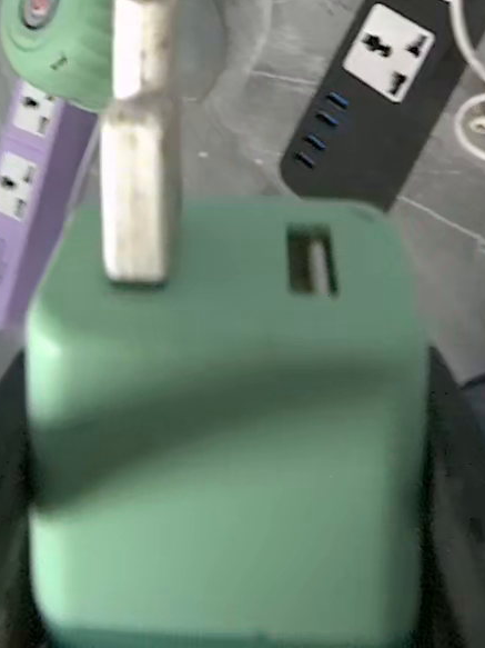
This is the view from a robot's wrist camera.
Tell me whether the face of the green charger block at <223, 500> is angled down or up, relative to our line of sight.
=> Down
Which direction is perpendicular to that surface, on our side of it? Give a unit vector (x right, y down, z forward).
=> (0.01, 0.54, -0.84)
